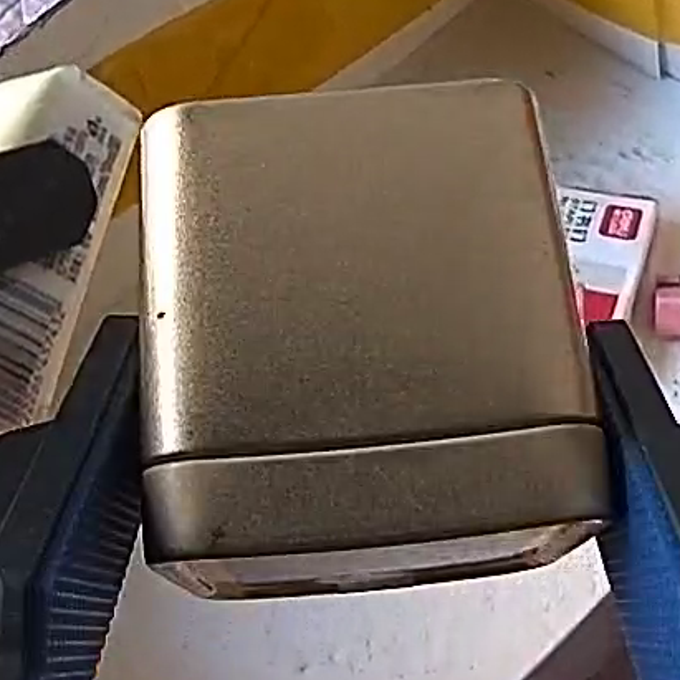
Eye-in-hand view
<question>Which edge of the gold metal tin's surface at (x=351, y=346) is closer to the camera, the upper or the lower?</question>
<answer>The lower edge</answer>
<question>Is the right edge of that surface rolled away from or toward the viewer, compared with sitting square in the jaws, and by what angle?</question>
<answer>1° toward the viewer</answer>
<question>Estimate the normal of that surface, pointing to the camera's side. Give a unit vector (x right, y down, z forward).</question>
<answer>[-0.03, -0.34, -0.94]</answer>
